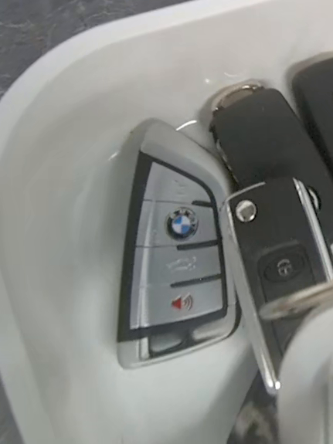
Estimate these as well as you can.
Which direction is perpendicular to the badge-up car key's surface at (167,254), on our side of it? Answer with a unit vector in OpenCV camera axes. [0.04, -0.15, -0.99]
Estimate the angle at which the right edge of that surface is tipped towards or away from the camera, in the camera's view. Away by 2°.
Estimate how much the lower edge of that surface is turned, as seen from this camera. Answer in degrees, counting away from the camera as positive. -6
